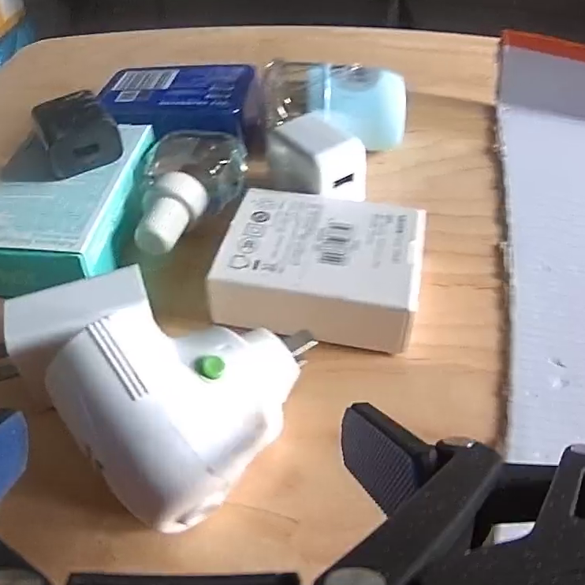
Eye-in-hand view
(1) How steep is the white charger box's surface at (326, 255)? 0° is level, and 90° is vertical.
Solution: 1 deg
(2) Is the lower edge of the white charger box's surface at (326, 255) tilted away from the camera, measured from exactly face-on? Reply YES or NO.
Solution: NO
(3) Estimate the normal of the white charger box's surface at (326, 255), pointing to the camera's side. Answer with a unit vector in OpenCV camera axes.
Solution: x=-0.01, y=-0.69, z=-0.73
